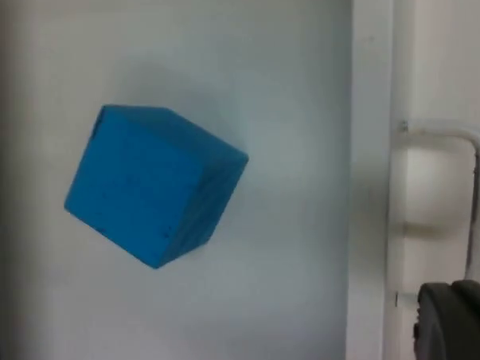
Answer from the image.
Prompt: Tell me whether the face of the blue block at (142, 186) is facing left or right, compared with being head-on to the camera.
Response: left

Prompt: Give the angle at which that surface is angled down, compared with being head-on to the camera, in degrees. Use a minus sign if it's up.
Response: 8

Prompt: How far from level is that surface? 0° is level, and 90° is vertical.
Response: 16 deg

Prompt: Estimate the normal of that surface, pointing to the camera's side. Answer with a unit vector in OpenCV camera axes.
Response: x=-0.26, y=0.11, z=-0.96

